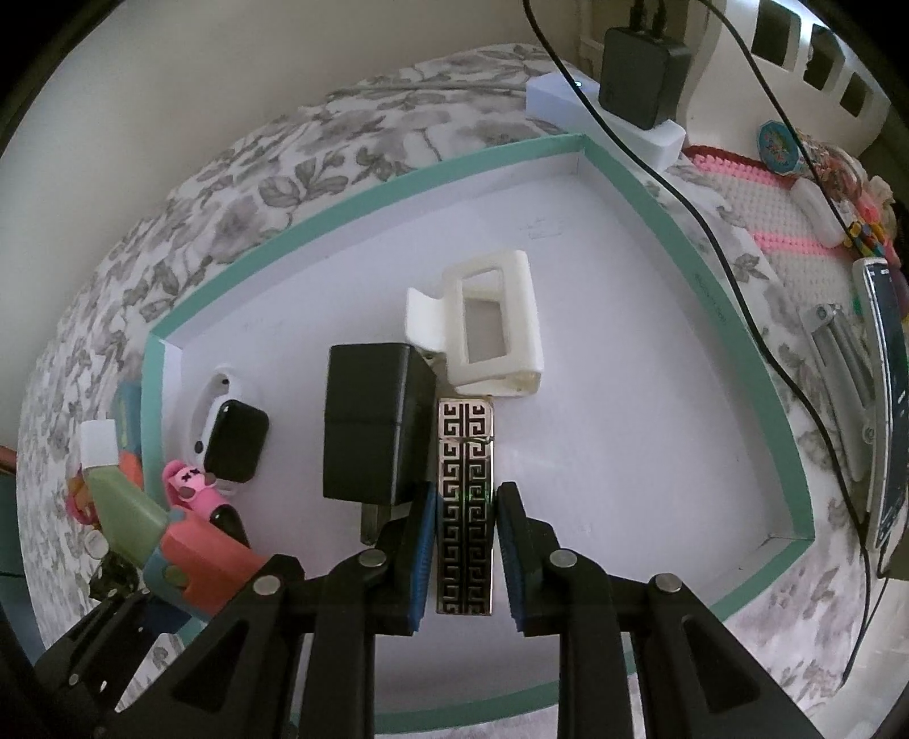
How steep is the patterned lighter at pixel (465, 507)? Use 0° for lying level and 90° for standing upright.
2 degrees

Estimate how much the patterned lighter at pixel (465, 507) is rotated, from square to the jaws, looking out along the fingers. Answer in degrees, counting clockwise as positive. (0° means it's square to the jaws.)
1

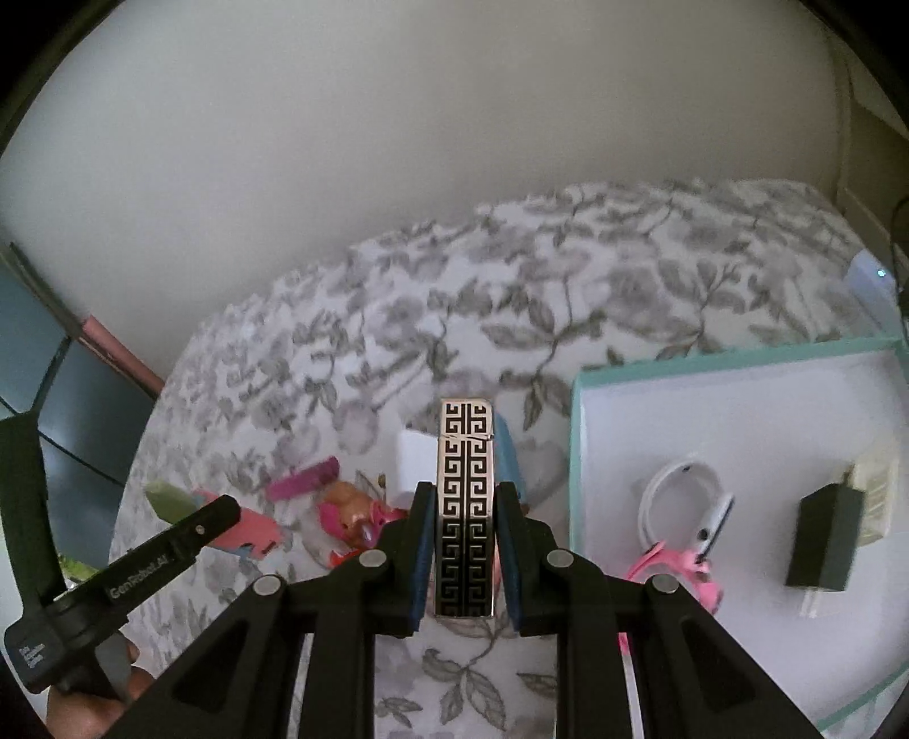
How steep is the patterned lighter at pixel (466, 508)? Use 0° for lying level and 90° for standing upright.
11 degrees

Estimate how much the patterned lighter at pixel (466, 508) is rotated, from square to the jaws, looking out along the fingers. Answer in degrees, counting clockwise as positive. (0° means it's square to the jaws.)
0

